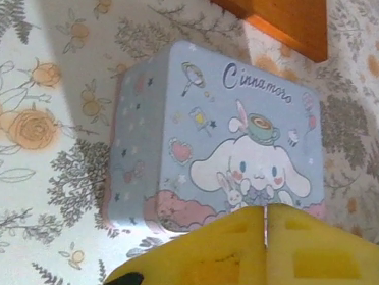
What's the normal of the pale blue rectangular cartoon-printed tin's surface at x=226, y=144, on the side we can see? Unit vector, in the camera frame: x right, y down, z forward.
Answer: (0.60, -0.12, -0.79)
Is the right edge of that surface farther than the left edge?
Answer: yes
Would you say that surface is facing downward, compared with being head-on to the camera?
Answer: no
